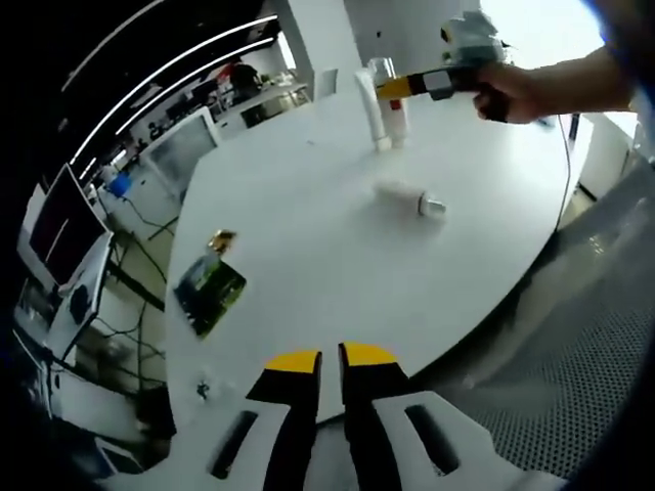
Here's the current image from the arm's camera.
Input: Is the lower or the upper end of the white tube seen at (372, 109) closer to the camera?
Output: The upper end.
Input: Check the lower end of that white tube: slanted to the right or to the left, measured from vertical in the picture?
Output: To the right.
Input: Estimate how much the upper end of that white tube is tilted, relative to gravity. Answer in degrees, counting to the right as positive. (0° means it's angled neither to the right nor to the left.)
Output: -4
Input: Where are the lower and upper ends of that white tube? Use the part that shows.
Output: (382, 150) and (360, 68)
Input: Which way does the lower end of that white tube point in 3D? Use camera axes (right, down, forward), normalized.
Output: (0.32, 0.64, 0.70)
